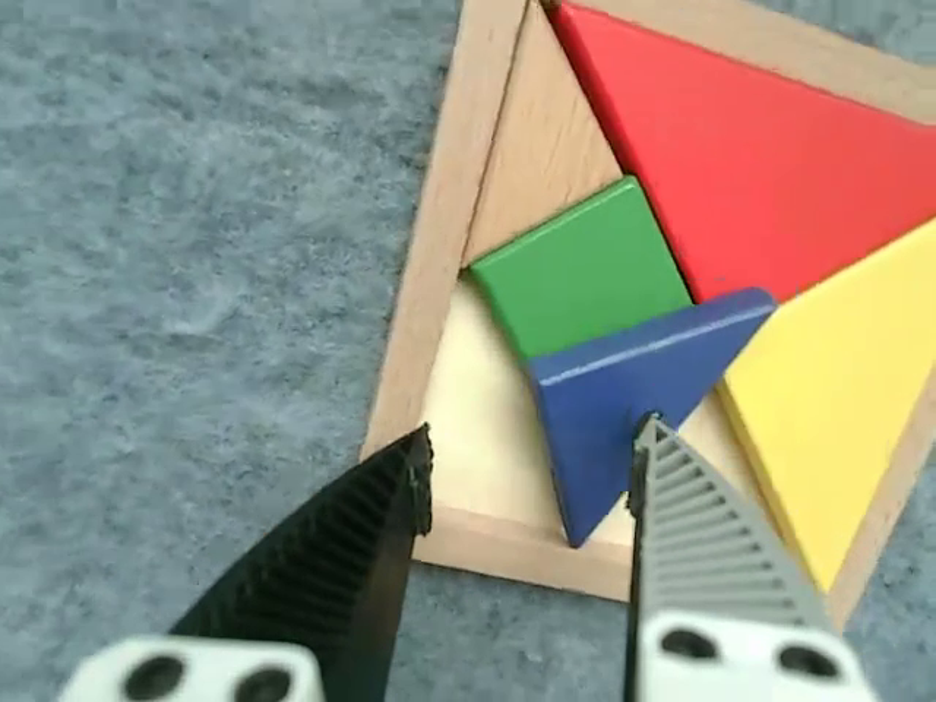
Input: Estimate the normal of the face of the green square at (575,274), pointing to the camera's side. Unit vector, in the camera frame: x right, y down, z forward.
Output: [0.07, 0.22, -0.97]
